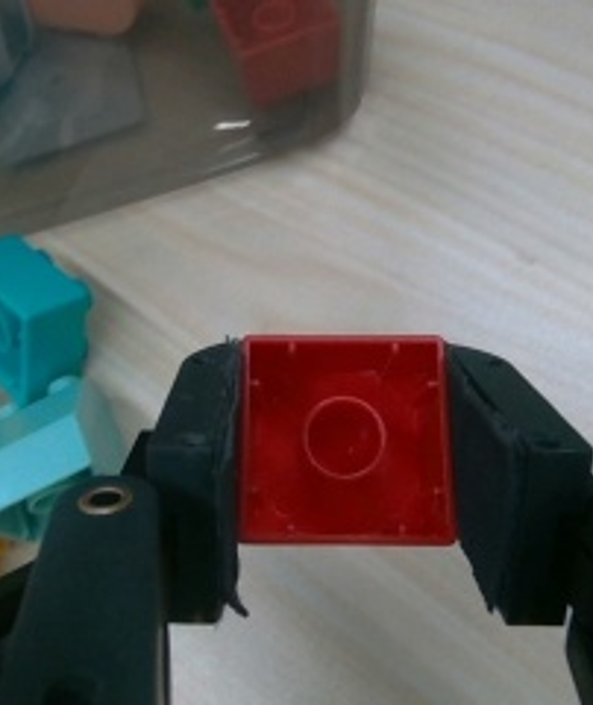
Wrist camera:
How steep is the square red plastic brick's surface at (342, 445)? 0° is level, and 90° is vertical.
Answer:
6°
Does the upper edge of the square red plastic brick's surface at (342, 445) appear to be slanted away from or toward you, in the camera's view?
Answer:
away from me
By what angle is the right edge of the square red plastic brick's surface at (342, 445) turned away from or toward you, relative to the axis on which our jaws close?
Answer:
4° toward me
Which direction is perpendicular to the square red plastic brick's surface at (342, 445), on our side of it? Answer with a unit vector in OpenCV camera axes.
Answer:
[-0.05, -0.32, -0.95]
